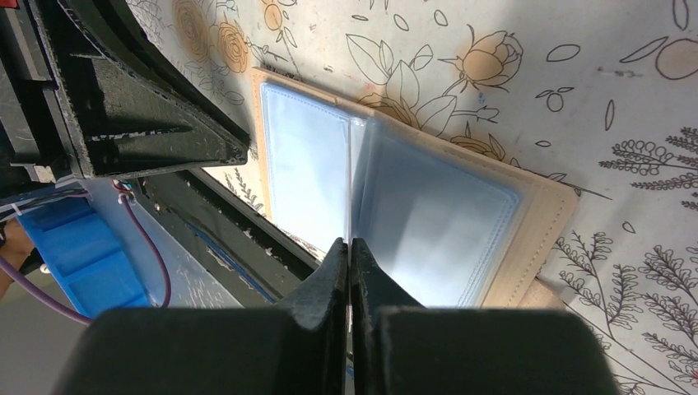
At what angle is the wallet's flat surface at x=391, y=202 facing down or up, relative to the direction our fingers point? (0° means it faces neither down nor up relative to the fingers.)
Up by 18°.

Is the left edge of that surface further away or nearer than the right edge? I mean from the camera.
Further away.

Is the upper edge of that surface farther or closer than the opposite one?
Closer.

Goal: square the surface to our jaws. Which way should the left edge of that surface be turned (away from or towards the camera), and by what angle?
Turn it towards the camera by 38°.

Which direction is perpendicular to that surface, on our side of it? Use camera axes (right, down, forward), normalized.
[-0.63, 0.42, -0.66]

